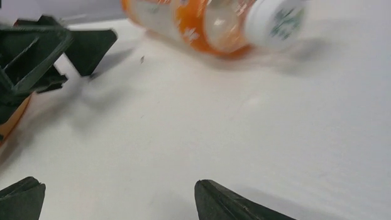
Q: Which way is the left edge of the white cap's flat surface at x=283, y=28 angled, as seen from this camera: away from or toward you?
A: Toward.
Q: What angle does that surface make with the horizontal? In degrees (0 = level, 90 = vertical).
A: 87 degrees.
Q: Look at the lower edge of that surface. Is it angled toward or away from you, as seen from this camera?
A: Away.
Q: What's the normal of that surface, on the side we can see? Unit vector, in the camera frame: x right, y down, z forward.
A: [0.51, 0.48, -0.71]
